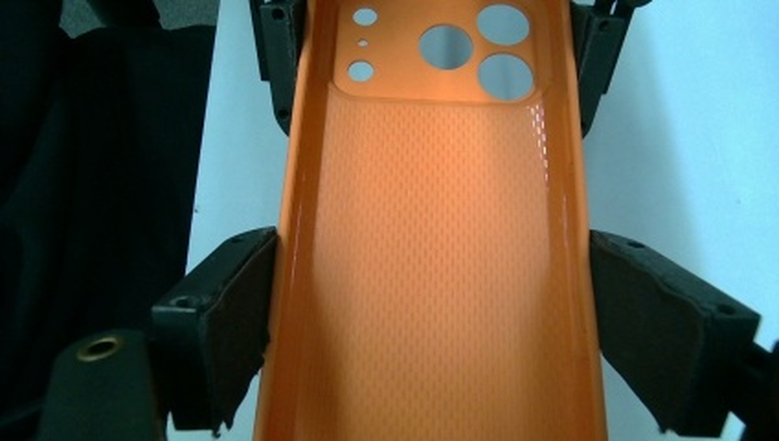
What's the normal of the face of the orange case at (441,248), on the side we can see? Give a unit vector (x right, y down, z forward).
x=-0.01, y=-0.27, z=-0.96
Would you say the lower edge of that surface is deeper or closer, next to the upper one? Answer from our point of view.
closer
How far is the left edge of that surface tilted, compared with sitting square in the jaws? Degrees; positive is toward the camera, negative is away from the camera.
-1
